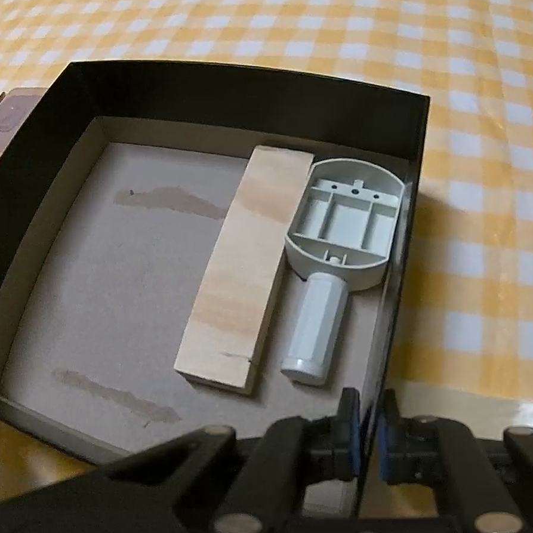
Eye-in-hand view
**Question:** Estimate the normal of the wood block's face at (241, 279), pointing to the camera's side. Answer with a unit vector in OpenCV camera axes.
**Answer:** [-0.14, -0.43, -0.89]

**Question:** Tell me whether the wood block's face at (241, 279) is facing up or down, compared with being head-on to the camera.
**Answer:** Up.

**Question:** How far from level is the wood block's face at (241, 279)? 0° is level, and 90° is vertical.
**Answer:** 1°.

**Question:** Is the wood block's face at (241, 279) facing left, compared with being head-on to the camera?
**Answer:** Yes.

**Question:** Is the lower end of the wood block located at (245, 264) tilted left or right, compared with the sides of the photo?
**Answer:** Left.

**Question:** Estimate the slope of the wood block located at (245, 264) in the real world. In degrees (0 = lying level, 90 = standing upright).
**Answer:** 0°.

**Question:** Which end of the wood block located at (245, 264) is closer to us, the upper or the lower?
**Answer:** The lower end.

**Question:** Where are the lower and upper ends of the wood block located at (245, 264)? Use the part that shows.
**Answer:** (214, 386) and (284, 144)

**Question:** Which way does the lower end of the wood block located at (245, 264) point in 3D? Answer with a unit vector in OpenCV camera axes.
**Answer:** [-0.24, 0.89, -0.40]

